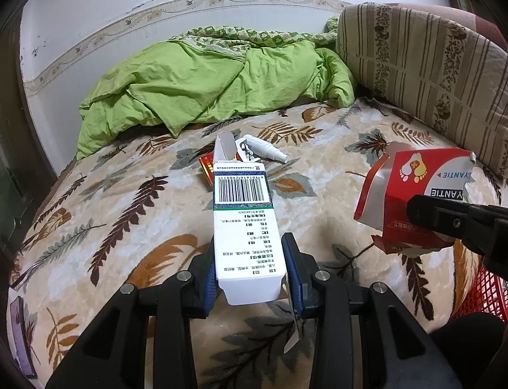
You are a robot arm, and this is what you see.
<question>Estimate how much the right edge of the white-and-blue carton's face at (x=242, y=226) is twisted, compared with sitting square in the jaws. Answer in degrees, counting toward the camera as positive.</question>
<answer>-7</answer>
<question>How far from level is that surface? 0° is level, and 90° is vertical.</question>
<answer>20°.</answer>
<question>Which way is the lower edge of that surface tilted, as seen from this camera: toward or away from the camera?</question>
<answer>Toward.</answer>
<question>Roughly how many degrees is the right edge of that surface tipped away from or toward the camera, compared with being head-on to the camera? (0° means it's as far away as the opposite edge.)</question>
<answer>Away by 6°.</answer>
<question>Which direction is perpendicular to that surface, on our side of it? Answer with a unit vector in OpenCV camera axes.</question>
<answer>(0.14, -0.60, -0.79)</answer>
